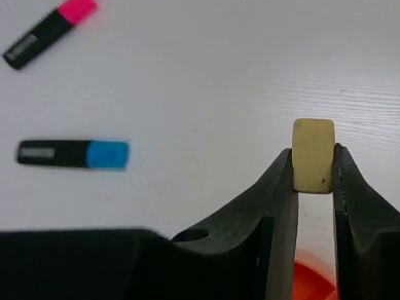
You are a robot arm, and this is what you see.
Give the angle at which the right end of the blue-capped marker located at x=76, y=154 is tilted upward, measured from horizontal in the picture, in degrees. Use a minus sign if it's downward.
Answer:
-3
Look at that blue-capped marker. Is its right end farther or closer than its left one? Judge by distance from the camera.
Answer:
Closer
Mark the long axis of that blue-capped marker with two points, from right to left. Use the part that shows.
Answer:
x=128, y=157 and x=17, y=150
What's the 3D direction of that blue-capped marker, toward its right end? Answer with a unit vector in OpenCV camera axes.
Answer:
(0.94, 0.07, -0.35)
